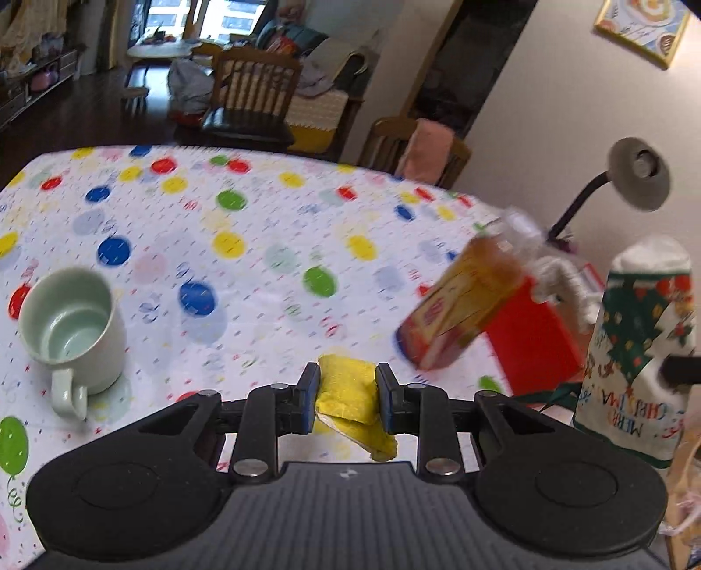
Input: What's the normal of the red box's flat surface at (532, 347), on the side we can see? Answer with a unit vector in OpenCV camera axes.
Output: [-0.92, -0.08, -0.38]
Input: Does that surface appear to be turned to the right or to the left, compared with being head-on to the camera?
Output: To the left
